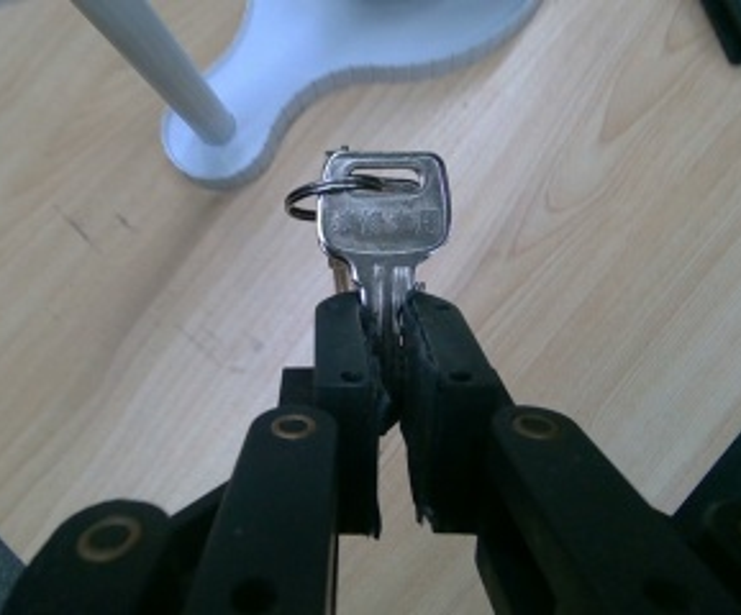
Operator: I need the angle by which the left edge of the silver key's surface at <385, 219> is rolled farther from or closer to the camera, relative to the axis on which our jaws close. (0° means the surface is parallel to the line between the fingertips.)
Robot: 0°.
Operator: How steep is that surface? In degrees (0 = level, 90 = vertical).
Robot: 9°.
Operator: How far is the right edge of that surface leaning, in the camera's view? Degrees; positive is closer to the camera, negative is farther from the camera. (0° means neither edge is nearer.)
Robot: -6
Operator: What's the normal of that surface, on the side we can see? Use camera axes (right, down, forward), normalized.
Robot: x=0.07, y=-0.04, z=-1.00
